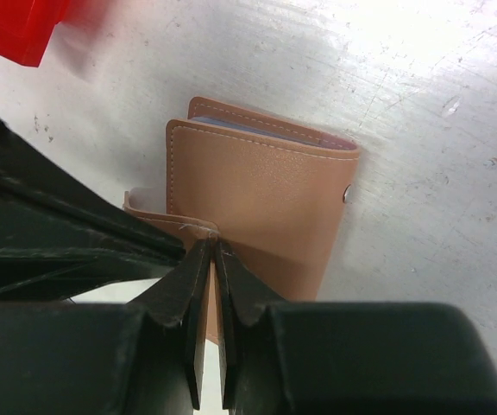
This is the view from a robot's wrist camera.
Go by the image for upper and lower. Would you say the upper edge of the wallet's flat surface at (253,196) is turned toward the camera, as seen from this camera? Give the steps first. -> Normal (right, down, forward): x=-0.39, y=0.30, z=-0.87
Result: Yep.
